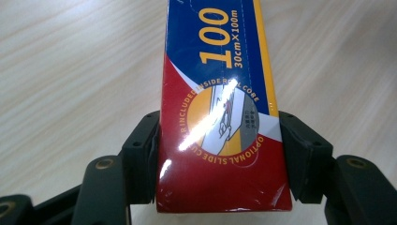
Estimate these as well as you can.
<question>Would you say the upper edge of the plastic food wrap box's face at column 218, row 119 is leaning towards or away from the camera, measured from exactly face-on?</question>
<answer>away</answer>
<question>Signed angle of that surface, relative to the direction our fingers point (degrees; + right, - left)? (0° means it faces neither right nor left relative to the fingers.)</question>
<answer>-2</answer>
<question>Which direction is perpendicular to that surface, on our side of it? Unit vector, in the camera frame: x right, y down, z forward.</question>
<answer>[-0.02, -0.29, -0.96]</answer>
